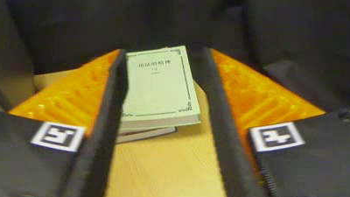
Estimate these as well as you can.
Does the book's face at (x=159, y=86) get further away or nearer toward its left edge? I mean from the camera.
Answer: Further away.
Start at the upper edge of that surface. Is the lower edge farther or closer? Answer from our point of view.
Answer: Closer.
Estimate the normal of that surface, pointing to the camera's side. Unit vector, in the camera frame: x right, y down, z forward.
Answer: x=-0.18, y=-0.49, z=-0.85
